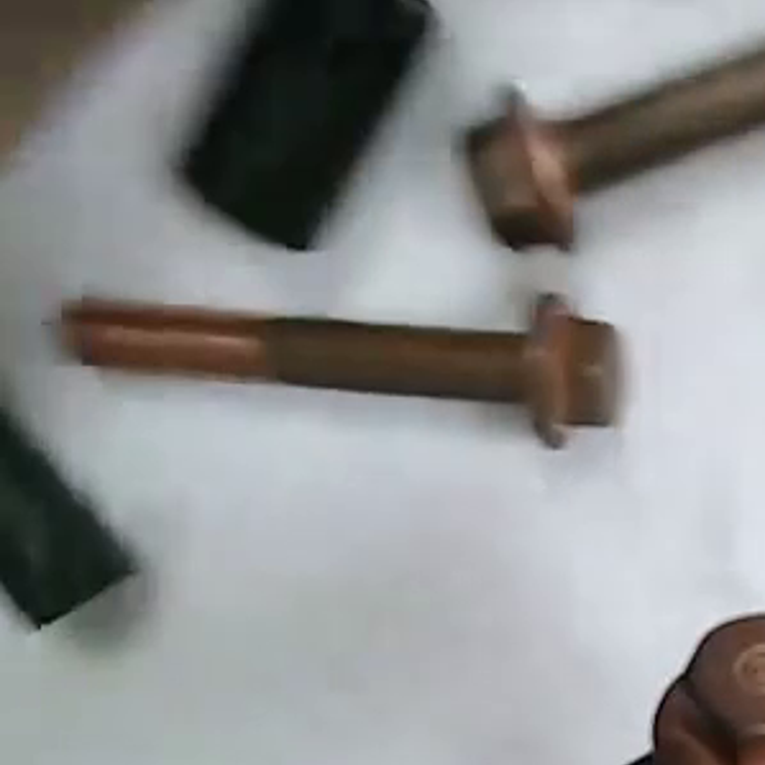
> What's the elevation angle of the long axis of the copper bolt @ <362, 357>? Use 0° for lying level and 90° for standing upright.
3°
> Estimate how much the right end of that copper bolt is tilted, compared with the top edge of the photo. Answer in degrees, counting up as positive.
-4
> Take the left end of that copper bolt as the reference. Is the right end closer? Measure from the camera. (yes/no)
Yes
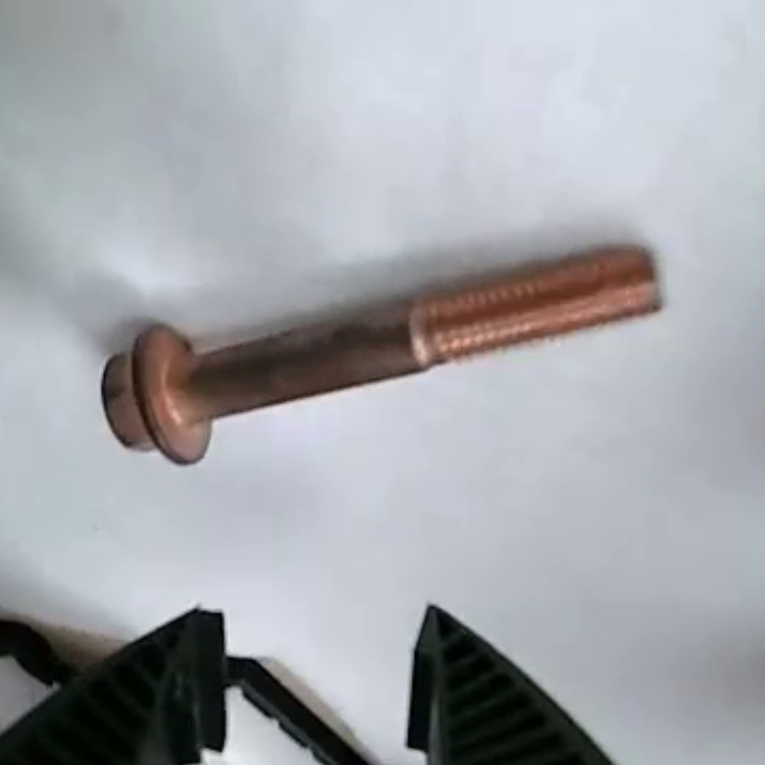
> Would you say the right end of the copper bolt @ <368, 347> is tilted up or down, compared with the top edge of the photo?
Up
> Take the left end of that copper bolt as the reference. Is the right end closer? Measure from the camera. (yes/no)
Yes
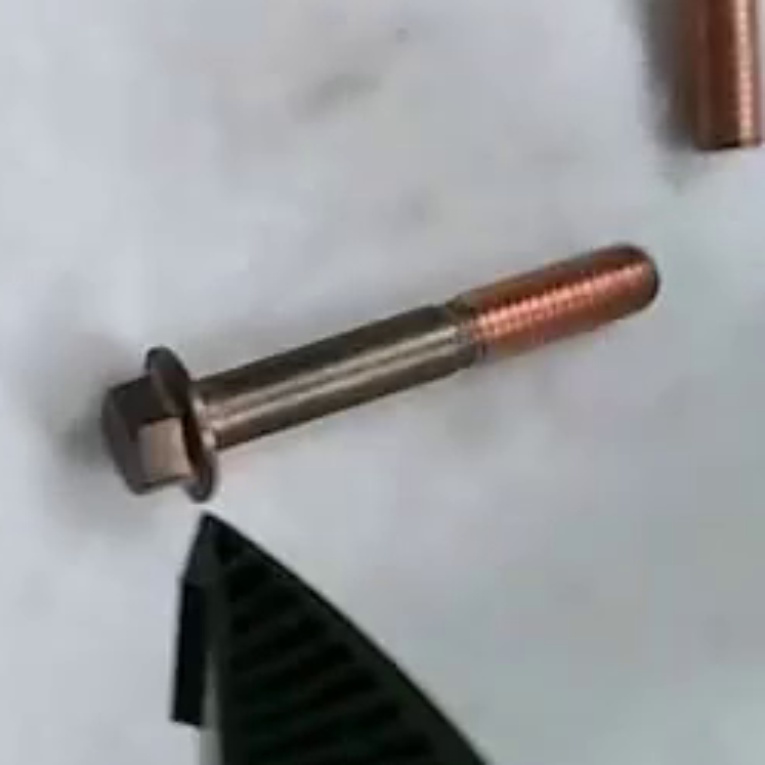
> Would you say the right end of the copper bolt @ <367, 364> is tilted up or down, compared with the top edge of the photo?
Up
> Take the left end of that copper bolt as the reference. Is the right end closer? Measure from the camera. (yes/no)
No
